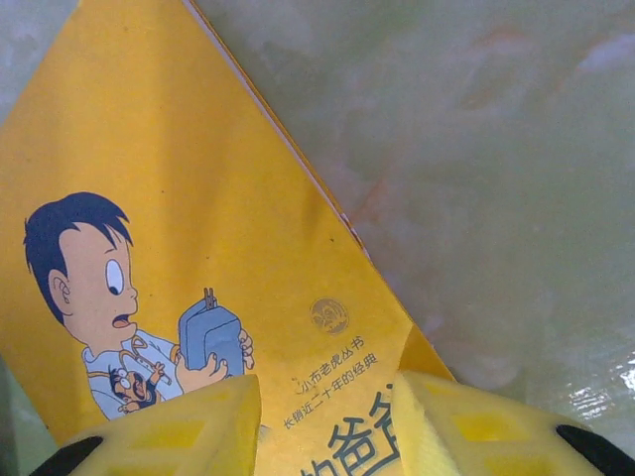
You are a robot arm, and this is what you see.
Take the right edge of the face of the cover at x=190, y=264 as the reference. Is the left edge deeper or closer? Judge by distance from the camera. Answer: deeper
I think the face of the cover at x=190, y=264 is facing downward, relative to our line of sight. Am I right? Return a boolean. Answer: true
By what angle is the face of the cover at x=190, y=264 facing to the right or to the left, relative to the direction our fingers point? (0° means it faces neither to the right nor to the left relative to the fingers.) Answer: left by 18°
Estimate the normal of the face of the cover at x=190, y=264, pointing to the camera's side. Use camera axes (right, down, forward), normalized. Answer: (-0.32, 0.14, -0.94)
